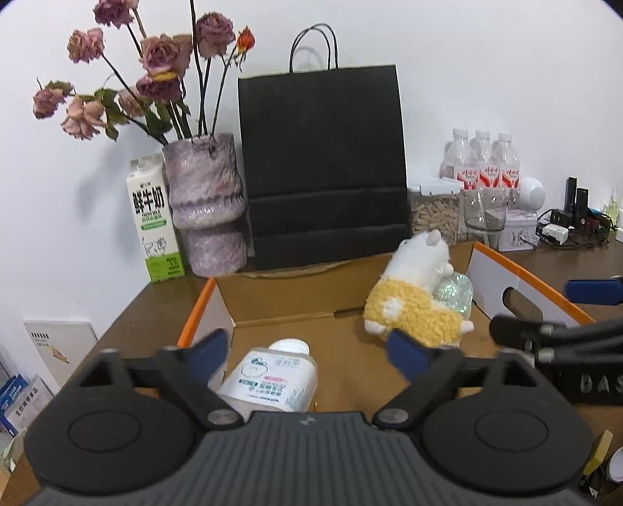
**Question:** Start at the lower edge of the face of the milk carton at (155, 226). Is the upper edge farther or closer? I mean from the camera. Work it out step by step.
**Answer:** Normal (right, down, forward): [0.28, 0.30, -0.91]
Result: closer

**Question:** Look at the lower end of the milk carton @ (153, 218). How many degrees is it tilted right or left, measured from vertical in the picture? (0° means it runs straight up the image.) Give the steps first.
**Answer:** Ends: lower (170, 279); upper (141, 156)
Result: 13° right

